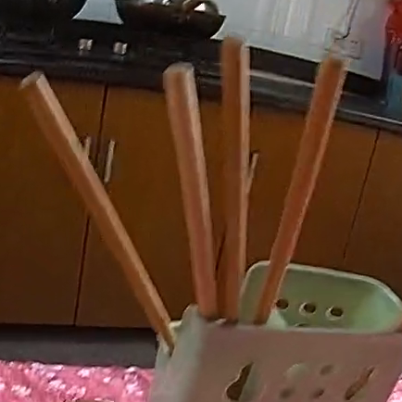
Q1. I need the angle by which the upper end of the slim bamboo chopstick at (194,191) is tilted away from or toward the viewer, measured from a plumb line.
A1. Toward the viewer by 29°.

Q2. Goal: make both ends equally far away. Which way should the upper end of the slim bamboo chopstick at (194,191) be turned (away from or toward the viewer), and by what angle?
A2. Turn it away from the viewer by 45°.

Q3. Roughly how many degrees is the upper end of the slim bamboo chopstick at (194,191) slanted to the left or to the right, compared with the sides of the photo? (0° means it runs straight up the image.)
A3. To the left by 7°.

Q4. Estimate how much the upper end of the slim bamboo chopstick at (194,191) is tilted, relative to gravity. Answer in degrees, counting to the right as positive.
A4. -15

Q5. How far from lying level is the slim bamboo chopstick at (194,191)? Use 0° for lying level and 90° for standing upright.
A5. 59°.

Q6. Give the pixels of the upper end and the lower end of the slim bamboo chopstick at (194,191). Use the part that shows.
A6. (176,63) and (208,319)

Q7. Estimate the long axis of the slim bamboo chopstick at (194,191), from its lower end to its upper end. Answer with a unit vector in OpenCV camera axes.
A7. x=-0.07, y=-0.72, z=-0.69

